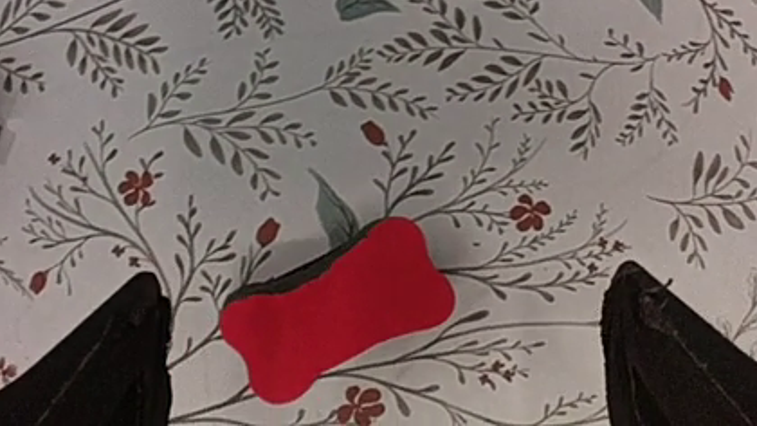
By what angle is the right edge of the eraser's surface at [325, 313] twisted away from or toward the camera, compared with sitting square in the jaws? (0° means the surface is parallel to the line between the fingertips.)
9° away

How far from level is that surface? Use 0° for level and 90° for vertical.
2°

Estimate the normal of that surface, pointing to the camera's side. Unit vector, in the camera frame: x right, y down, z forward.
[0.14, -0.02, -0.99]

